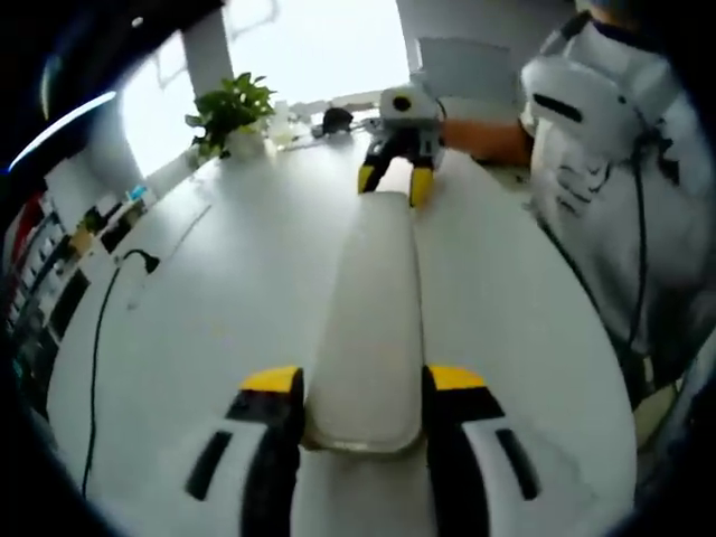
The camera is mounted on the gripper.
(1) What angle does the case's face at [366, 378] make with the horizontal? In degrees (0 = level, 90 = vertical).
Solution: 6°
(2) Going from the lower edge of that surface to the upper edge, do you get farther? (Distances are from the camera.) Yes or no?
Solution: yes
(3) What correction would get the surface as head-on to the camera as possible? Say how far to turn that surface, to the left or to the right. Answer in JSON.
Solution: {"turn": "right", "degrees": 3}
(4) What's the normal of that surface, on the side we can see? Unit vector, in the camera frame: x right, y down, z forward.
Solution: (-0.07, -0.75, -0.66)
